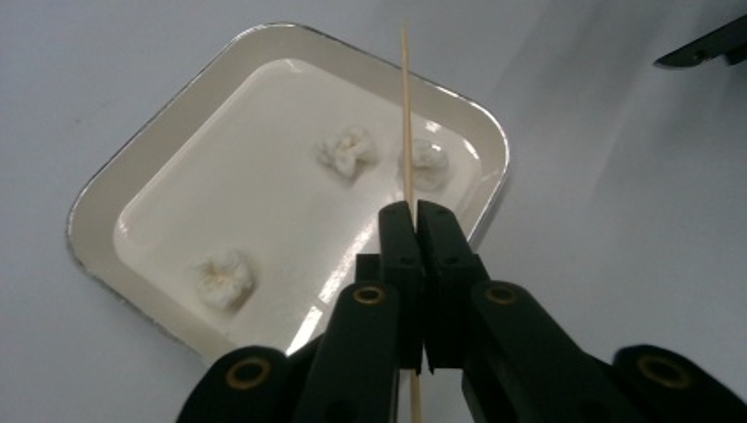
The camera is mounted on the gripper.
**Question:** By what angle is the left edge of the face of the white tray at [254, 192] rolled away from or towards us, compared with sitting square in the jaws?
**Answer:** away from us by 1°

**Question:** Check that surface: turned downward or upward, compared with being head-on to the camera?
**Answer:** upward

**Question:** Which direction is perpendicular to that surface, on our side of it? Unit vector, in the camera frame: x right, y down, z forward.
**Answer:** x=-0.02, y=-0.39, z=-0.92

